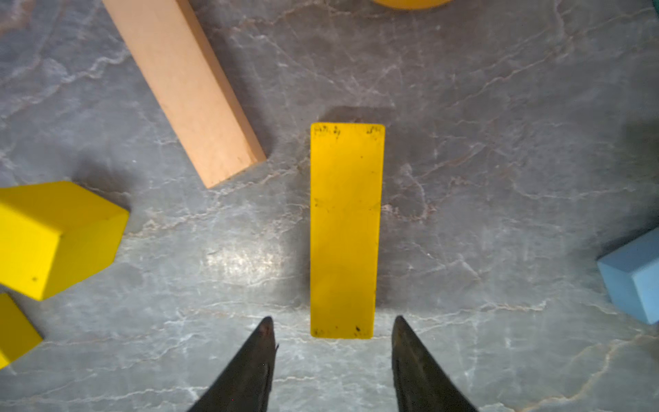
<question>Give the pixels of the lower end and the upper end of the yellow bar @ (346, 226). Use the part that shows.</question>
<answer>(341, 339) and (351, 123)</answer>
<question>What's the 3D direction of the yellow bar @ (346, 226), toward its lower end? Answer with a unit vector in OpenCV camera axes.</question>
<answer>x=-0.04, y=0.98, z=0.18</answer>
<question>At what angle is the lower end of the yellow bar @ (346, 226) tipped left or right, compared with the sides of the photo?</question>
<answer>Left by 3 deg</answer>
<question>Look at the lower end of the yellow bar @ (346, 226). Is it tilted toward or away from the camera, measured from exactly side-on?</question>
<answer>Away</answer>
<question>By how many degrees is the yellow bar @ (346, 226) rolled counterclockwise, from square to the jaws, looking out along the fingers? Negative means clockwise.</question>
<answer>-2</answer>
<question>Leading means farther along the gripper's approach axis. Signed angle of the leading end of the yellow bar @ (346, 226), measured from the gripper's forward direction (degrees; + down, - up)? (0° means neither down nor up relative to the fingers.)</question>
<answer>-73</answer>
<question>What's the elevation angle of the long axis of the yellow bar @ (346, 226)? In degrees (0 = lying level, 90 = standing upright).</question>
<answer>2 deg</answer>
